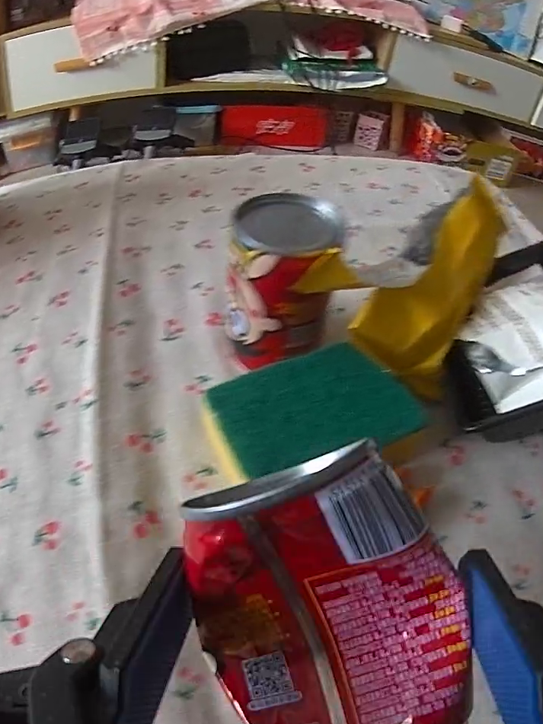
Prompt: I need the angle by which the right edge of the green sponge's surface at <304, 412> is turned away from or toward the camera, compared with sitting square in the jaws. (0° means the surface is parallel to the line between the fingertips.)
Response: 8 degrees away from the camera.

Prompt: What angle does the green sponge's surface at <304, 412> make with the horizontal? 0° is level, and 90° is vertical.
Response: 1 degree.

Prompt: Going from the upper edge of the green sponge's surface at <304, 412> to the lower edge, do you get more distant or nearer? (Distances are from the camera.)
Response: Nearer.

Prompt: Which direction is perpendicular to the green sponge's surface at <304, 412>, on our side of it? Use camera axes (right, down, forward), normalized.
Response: x=0.06, y=-0.64, z=-0.77

